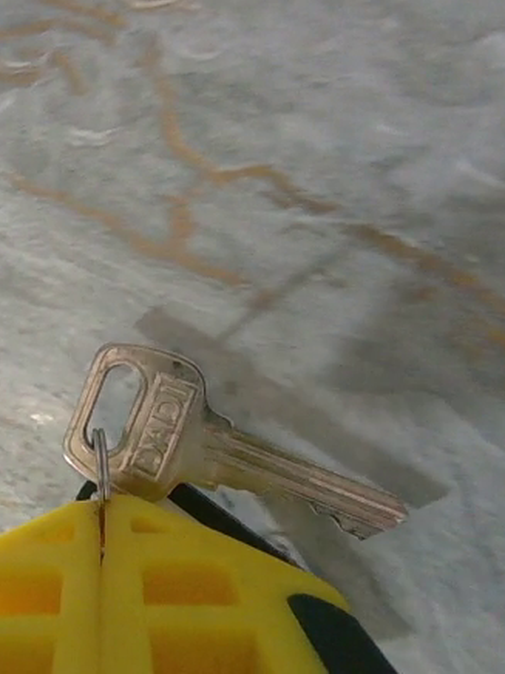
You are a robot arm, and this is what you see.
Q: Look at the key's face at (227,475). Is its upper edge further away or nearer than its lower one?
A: Nearer.
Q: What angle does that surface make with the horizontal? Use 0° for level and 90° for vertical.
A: 4°.
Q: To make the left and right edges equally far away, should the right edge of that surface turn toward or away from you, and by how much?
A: Turn it 9° away from me.
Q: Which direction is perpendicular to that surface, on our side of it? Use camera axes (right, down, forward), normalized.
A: [-0.10, 0.15, -0.98]
